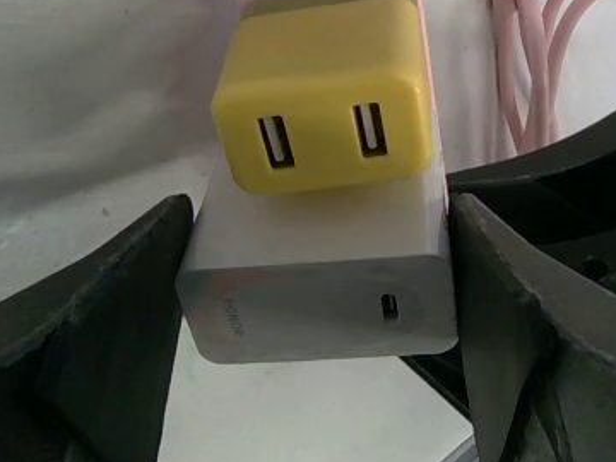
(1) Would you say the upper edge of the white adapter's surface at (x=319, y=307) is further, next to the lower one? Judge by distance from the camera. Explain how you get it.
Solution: Normal (right, down, forward): (-0.08, 0.62, -0.78)
Result: Nope
